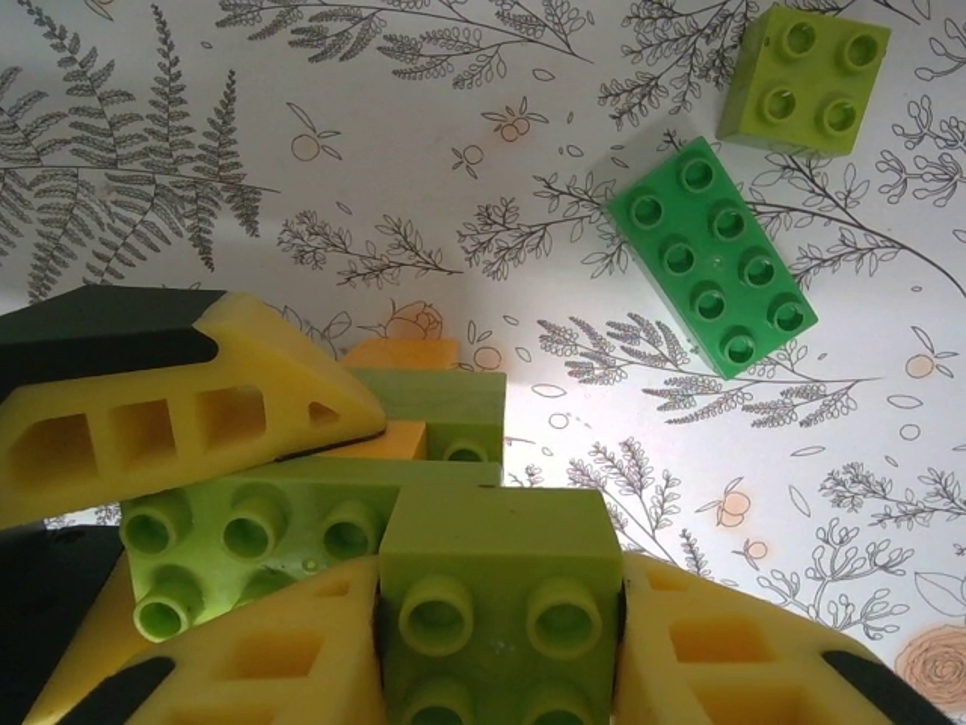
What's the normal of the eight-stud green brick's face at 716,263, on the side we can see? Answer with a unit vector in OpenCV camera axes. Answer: (-0.05, 0.23, -0.97)
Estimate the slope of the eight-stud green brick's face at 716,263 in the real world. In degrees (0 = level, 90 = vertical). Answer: 1 deg
